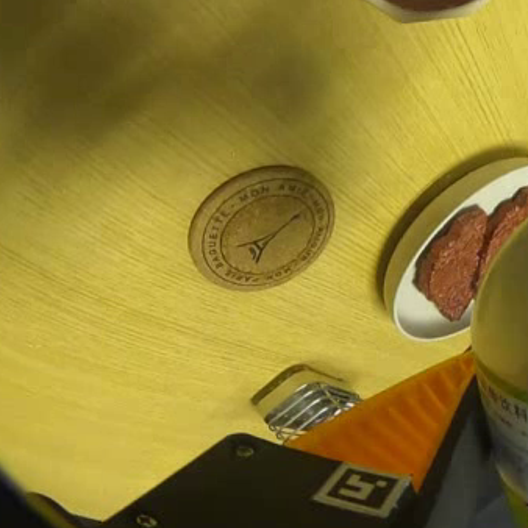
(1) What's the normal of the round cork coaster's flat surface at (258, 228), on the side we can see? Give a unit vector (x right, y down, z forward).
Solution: (0.42, 0.57, -0.70)
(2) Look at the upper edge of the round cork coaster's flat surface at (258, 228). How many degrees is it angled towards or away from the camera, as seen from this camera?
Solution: towards by 36 deg
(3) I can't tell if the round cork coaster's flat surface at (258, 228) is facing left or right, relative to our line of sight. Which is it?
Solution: right
